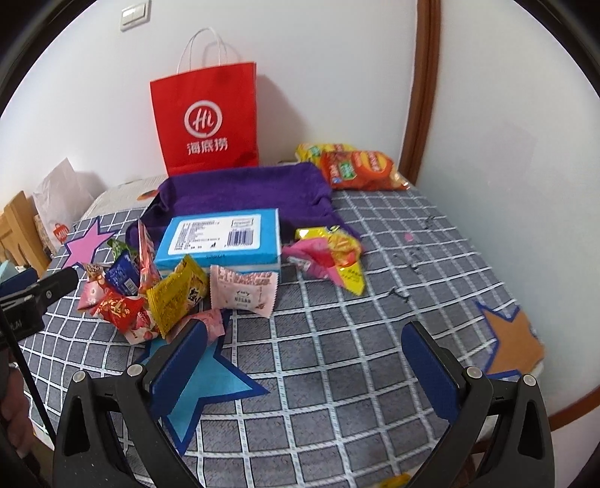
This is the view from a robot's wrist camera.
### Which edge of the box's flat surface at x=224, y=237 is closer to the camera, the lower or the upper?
lower

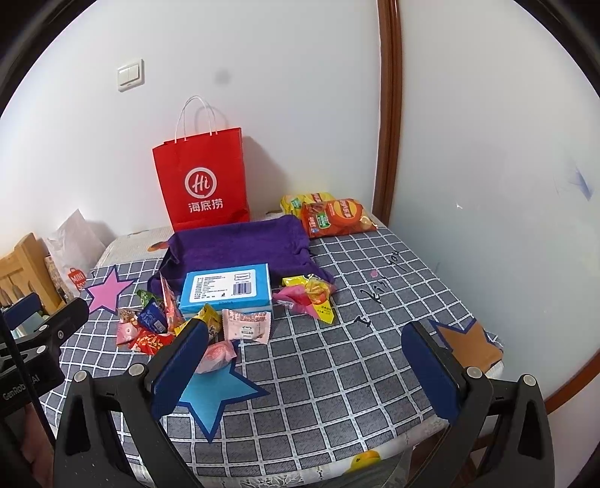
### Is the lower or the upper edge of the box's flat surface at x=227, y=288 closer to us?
lower

